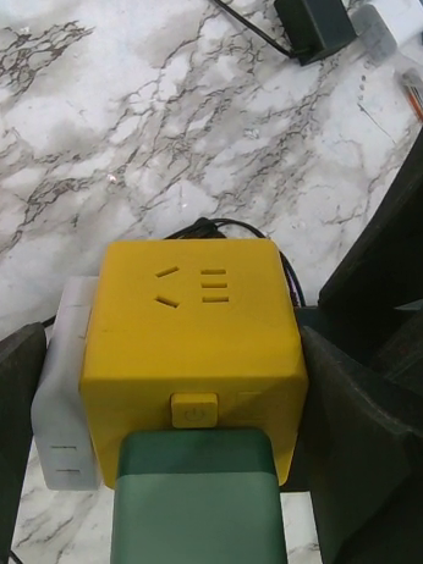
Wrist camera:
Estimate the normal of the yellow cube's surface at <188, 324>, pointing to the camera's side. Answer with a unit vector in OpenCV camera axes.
(0.02, -0.74, -0.67)
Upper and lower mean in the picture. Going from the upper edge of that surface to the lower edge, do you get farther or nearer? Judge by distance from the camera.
nearer
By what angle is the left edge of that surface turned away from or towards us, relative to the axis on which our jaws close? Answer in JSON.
{"direction": "away", "degrees": 1}
